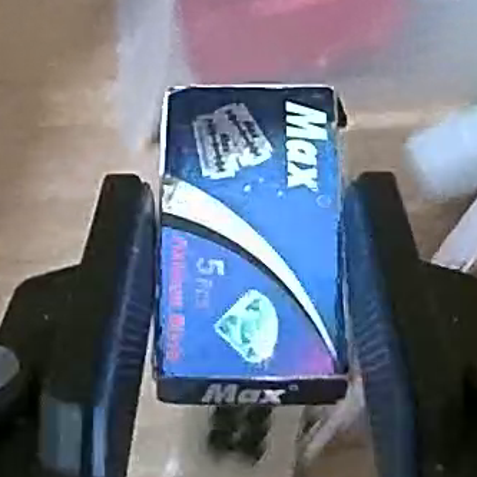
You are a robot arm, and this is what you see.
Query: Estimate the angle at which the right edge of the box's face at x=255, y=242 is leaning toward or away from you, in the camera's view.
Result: toward me by 2°
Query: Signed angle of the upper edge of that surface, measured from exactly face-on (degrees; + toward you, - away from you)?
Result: -22
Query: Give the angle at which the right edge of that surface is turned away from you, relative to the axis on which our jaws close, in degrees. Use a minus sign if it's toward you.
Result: -3
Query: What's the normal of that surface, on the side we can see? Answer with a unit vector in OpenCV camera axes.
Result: (-0.06, -0.38, -0.92)
